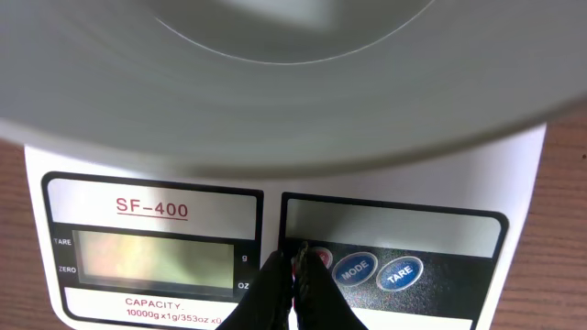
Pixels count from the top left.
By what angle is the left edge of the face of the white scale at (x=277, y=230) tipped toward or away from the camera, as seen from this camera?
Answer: away by 6°
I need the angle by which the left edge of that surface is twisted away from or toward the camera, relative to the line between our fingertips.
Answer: away by 2°
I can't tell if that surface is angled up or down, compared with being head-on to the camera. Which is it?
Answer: down
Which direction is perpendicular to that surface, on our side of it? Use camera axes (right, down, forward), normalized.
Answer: (-0.05, 0.26, -0.97)
